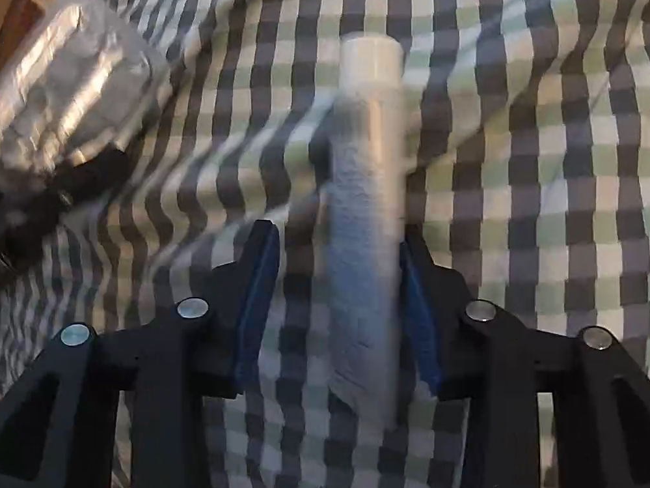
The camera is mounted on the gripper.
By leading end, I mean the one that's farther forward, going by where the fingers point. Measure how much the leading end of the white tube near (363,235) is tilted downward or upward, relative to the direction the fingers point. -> Upward by 65 degrees.
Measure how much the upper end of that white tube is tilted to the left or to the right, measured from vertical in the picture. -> 0 degrees.
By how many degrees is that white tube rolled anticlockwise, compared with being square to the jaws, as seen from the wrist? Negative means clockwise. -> 0
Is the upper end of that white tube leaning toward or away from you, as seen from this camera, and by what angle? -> Toward me by 7 degrees.
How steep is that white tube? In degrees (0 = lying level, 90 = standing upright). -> 9 degrees.
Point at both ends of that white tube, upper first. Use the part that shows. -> (362,35) and (360,432)
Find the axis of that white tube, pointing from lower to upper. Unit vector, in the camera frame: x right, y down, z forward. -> x=0.01, y=-0.99, z=-0.11
